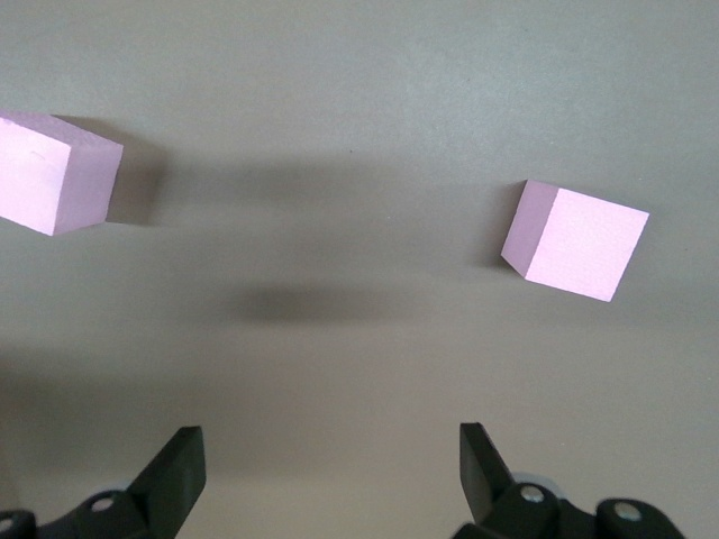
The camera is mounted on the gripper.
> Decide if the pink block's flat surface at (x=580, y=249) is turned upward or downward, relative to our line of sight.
downward
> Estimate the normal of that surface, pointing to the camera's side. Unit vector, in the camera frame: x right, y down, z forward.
(-0.07, 0.27, -0.96)
